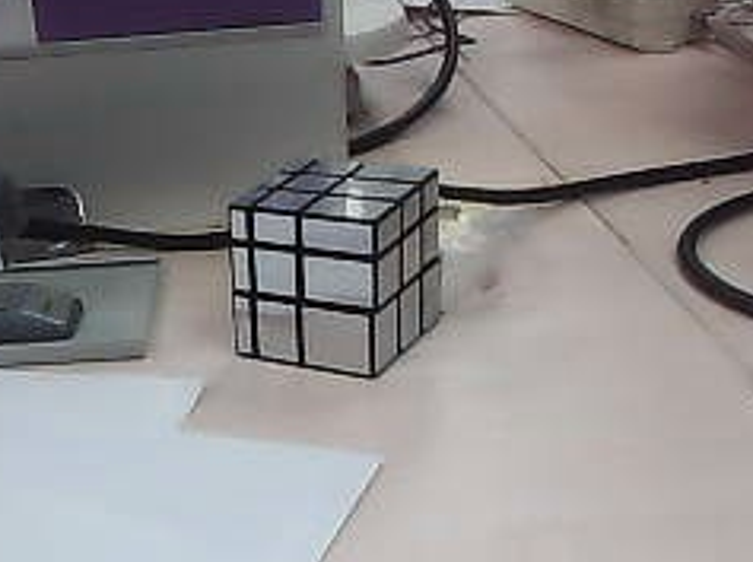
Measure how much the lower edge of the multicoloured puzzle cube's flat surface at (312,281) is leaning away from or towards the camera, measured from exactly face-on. Away by 21°
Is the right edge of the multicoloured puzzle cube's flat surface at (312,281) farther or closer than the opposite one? Closer
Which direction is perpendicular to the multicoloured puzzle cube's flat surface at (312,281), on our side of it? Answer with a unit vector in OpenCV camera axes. x=-0.44, y=0.32, z=-0.84
